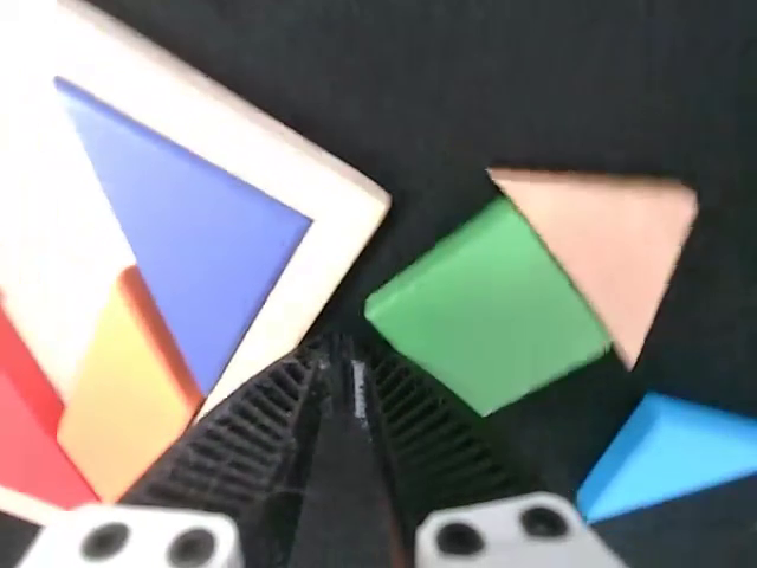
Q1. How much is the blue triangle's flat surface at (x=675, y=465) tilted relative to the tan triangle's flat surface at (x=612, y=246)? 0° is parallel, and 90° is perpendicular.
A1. 3 degrees.

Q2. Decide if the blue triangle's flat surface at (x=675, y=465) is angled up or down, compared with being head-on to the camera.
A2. Down.

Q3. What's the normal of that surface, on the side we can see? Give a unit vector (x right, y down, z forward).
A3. x=0.00, y=0.47, z=-0.88

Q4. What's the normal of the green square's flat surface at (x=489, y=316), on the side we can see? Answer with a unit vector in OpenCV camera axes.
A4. x=-0.05, y=0.46, z=-0.89

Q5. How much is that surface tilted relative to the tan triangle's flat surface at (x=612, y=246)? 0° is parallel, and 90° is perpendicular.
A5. 2 degrees.

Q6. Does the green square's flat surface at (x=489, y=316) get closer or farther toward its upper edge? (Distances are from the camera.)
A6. Closer.

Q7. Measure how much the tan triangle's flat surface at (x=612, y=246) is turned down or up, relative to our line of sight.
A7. Down by 24 degrees.

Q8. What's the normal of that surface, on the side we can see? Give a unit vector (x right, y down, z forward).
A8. x=-0.04, y=0.44, z=-0.90

